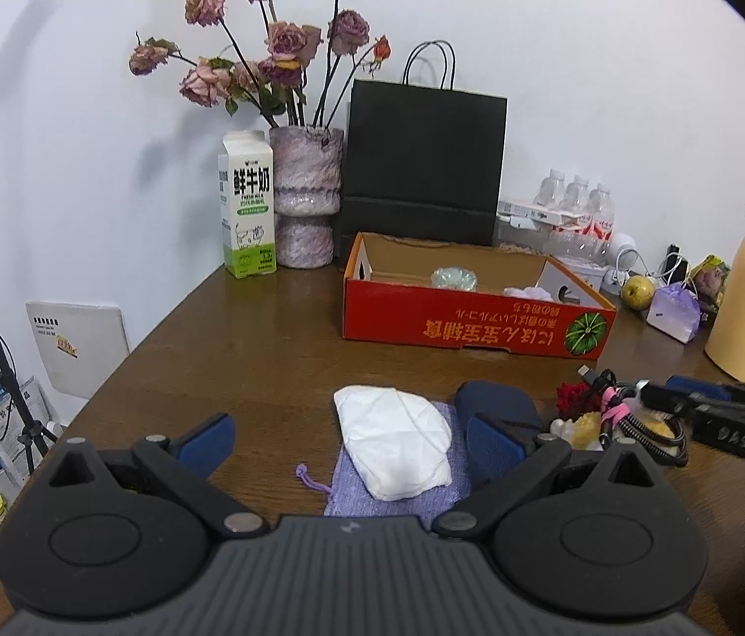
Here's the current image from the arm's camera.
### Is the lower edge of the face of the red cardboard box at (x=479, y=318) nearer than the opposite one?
No

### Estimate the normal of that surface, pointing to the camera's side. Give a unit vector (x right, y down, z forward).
x=-0.04, y=0.47, z=-0.88

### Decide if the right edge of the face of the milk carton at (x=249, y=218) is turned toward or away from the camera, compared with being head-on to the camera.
Away

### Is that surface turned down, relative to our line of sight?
Yes

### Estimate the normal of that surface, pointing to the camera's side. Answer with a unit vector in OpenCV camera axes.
x=0.58, y=0.38, z=-0.73

